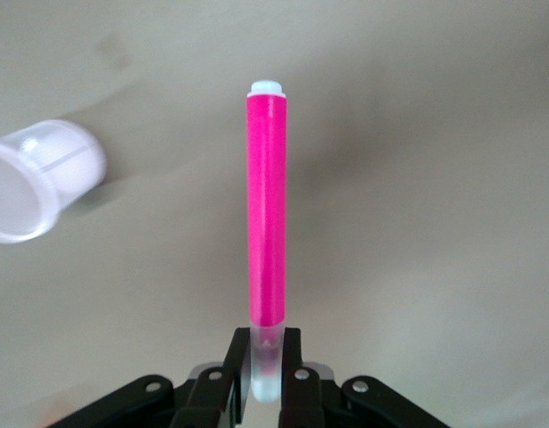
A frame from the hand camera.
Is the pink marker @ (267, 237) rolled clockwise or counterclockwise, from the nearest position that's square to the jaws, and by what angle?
2° CW
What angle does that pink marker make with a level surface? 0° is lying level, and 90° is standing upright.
9°
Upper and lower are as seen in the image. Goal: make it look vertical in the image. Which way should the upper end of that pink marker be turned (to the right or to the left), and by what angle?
0°
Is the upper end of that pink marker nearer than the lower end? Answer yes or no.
Yes
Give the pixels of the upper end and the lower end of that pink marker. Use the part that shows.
(267, 80) and (267, 401)
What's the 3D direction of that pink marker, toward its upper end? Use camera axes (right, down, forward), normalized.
x=0.01, y=-0.95, z=-0.31
